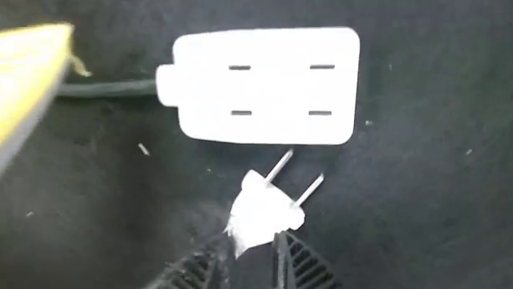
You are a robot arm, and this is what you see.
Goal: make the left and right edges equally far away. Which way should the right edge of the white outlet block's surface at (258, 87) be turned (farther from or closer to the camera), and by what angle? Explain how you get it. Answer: Normal (right, down, forward): (-0.12, 0.20, -0.97)
Result: Turn it farther from the camera by 7 degrees
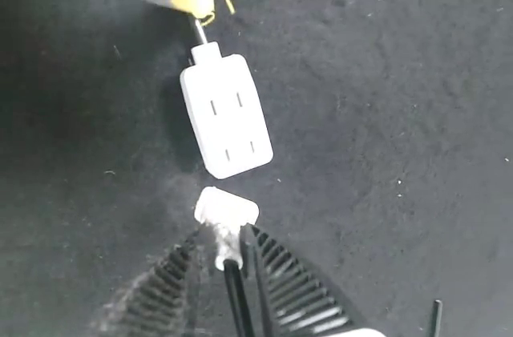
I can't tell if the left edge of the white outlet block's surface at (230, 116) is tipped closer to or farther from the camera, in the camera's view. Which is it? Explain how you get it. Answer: Normal (right, down, forward): (0.22, 0.12, -0.97)
Result: Closer to the camera
